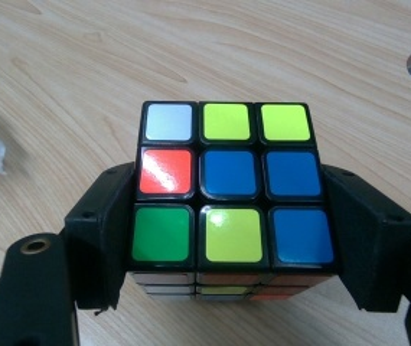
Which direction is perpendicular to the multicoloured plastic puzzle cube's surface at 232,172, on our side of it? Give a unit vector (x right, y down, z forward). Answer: [0.02, -0.45, -0.89]
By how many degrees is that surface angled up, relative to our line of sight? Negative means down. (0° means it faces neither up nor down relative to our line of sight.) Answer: 27
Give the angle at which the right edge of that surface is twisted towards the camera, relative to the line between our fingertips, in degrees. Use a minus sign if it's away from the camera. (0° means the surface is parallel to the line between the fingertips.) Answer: 1
